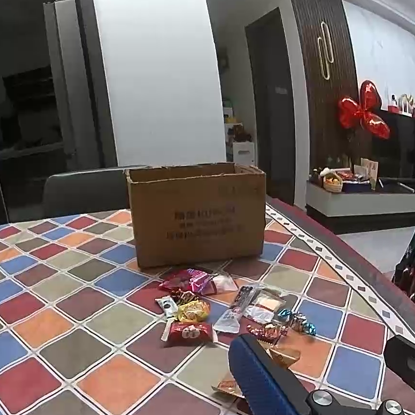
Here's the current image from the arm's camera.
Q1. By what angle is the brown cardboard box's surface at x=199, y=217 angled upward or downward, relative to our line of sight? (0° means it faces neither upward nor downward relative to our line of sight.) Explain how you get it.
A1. Normal (right, down, forward): (0.27, 0.28, -0.92)
Result: 19° down

